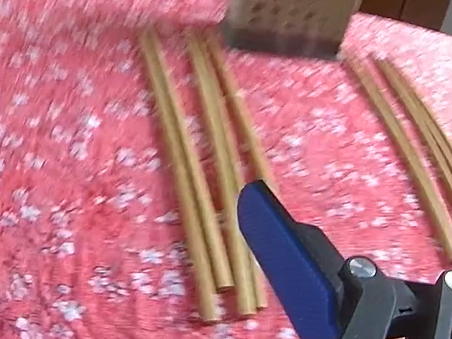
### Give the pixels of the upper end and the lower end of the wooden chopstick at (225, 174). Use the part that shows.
(193, 33) and (245, 316)

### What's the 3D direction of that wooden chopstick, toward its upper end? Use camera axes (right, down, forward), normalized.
[-0.16, -0.75, 0.64]

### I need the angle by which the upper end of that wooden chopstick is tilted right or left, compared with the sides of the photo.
left by 10 degrees

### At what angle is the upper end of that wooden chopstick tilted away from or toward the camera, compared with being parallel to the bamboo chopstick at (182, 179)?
away by 3 degrees

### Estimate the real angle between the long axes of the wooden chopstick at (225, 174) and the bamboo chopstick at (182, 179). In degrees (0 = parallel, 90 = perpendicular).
7 degrees

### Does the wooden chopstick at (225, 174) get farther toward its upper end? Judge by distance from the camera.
yep

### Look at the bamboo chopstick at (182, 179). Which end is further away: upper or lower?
upper

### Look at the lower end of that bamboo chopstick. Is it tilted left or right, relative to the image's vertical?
right

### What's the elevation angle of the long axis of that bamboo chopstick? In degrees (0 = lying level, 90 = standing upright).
1 degree

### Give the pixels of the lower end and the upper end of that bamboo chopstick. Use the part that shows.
(211, 323) and (144, 35)

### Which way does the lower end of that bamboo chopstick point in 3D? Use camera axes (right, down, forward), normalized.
[0.27, 0.75, -0.61]

